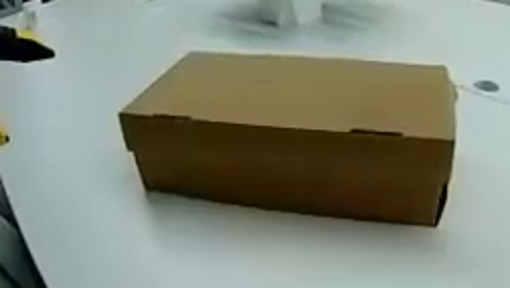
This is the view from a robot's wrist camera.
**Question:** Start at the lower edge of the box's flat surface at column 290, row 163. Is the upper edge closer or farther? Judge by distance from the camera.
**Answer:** Closer.

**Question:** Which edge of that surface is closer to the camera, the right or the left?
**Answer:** Right.

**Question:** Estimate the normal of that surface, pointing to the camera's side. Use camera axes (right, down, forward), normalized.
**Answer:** [-0.33, 0.56, -0.76]

